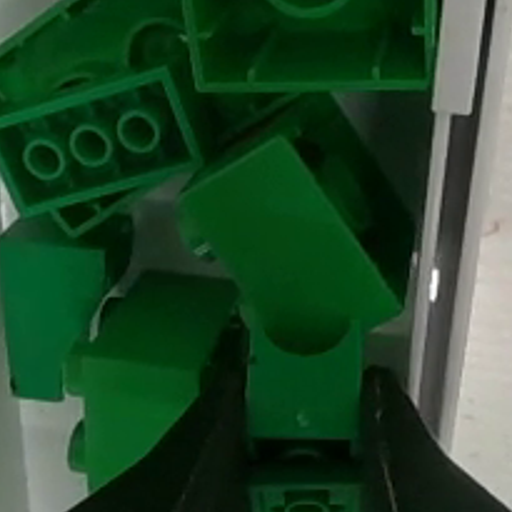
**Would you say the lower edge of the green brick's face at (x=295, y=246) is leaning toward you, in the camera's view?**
nope

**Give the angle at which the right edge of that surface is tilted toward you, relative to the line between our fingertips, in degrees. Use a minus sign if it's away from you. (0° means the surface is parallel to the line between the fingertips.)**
7

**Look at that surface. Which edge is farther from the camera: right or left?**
left

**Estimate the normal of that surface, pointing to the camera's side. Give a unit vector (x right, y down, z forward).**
[-0.20, 0.41, -0.89]

